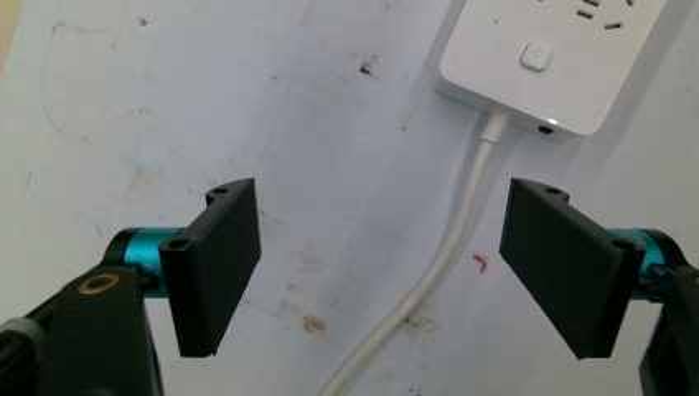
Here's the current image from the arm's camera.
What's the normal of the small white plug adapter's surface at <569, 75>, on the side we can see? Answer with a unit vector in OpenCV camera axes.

(-0.14, 0.04, -0.99)

